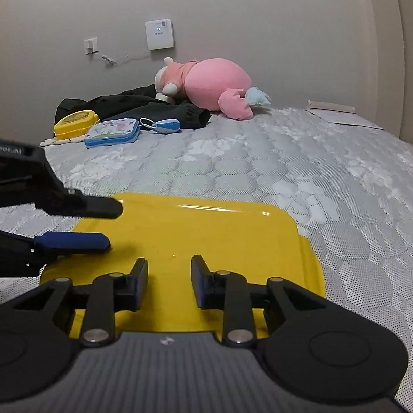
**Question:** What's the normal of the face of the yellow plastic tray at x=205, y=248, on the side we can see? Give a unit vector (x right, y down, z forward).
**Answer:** x=-0.01, y=-0.82, z=-0.57

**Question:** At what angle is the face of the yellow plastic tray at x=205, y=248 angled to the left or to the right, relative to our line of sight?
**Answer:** 0°

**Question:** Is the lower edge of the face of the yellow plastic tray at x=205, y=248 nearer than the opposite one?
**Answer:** yes

